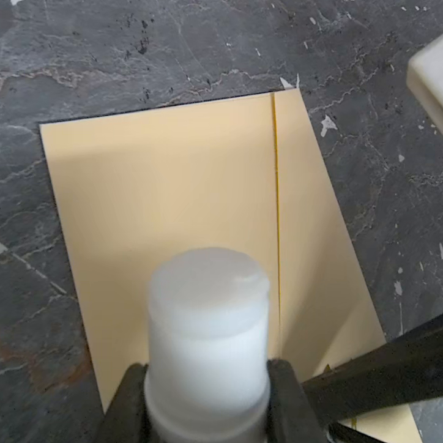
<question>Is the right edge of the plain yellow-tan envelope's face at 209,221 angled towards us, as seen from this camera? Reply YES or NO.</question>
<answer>NO</answer>
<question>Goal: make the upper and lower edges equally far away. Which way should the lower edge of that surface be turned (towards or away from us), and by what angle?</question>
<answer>Turn it 12° away from us.</answer>
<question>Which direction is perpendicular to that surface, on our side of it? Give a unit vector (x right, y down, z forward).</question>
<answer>(0.45, -0.18, -0.87)</answer>
